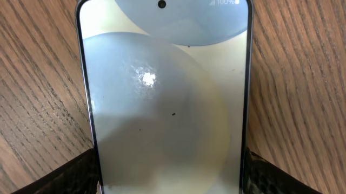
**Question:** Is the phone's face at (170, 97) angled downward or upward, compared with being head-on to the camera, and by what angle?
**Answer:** 12° downward

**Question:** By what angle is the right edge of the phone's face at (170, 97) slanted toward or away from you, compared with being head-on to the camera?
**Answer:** 3° toward me

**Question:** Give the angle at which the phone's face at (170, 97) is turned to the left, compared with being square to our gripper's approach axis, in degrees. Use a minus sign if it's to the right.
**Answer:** 2

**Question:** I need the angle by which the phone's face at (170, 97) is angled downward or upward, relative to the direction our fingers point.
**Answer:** 14° upward

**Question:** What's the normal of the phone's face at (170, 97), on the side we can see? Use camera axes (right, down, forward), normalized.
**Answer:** [-0.03, 0.21, -0.98]

